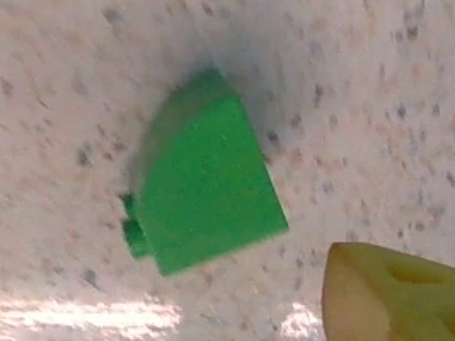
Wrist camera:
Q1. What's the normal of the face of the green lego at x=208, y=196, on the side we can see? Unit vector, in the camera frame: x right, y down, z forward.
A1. x=0.12, y=0.33, z=-0.94

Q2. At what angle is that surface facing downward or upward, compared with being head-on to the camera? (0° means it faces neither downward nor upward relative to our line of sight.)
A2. 21 degrees down

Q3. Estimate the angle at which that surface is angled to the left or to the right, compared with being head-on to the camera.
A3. 6 degrees right

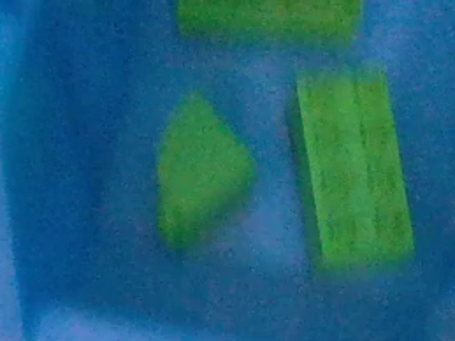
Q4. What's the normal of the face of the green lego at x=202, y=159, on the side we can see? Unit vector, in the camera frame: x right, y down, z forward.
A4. x=0.11, y=-0.41, z=-0.90

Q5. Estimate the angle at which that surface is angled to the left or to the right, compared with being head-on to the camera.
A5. 5 degrees right

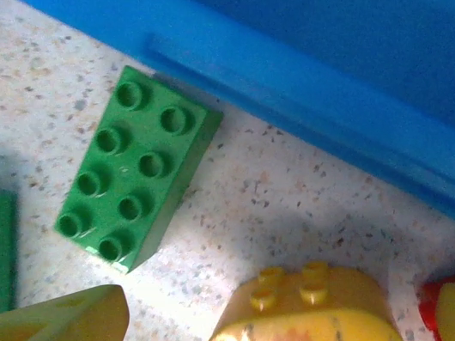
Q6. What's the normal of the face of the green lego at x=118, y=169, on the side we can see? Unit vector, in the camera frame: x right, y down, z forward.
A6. x=-0.25, y=0.10, z=-0.96

